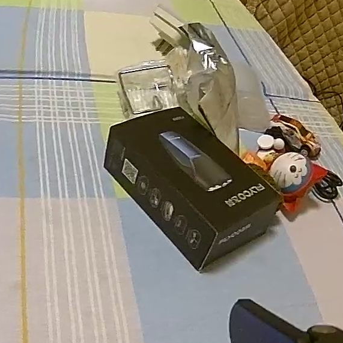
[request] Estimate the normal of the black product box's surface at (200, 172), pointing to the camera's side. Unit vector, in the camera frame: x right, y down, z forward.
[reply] (0.25, -0.72, -0.65)
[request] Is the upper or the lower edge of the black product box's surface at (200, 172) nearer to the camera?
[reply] lower
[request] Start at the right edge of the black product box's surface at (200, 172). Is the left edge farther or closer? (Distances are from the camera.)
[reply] closer
